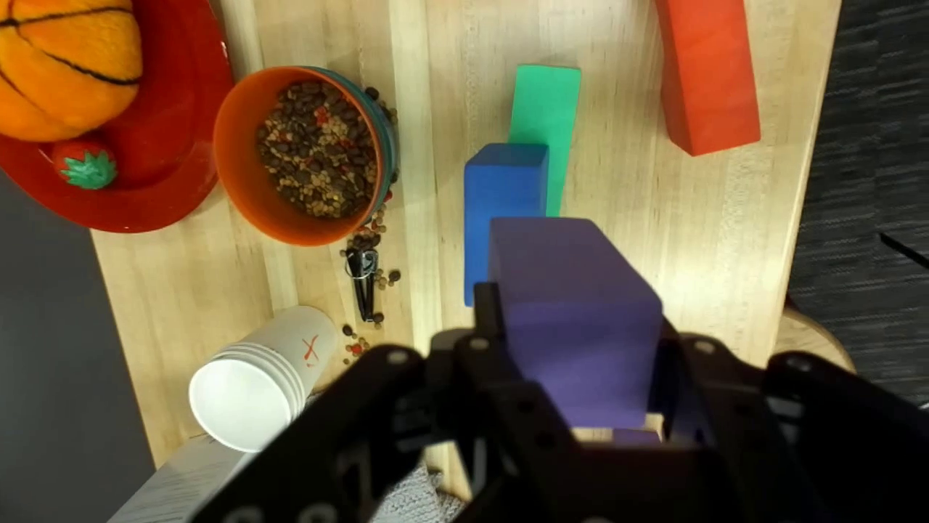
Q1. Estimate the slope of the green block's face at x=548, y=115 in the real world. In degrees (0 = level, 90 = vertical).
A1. 2°

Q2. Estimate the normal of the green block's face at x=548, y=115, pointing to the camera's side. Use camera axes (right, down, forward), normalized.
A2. x=-0.21, y=0.32, z=-0.92

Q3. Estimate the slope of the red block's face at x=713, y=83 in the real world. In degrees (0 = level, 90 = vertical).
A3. 2°

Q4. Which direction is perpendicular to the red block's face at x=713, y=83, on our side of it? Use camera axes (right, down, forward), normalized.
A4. x=-0.18, y=0.32, z=-0.93

